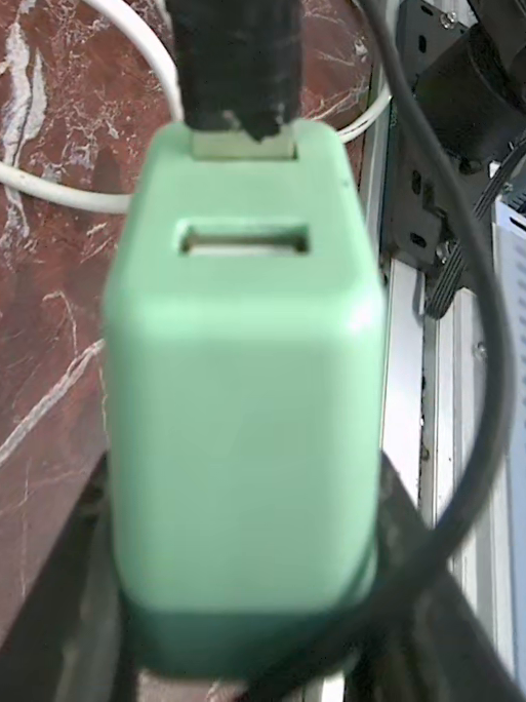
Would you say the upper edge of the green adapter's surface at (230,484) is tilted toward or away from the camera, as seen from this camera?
toward
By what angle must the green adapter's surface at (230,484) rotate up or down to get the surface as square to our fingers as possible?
turn it 10° down
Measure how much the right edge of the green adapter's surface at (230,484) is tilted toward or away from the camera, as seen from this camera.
5° toward
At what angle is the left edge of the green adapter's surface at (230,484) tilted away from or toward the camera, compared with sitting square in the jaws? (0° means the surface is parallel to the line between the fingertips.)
3° away
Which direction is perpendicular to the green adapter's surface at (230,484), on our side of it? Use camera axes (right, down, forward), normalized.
(-0.02, 0.60, -0.80)
